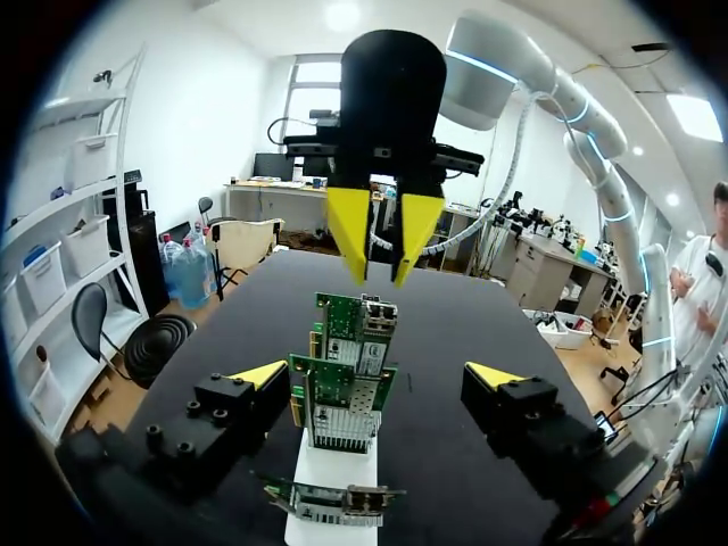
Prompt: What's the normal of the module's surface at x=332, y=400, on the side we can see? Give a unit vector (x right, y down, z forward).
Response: (-0.07, 0.32, -0.94)

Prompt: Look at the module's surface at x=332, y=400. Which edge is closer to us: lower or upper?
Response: upper

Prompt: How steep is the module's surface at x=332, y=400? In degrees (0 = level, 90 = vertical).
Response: 84°

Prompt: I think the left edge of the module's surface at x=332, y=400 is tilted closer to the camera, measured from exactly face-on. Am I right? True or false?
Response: false

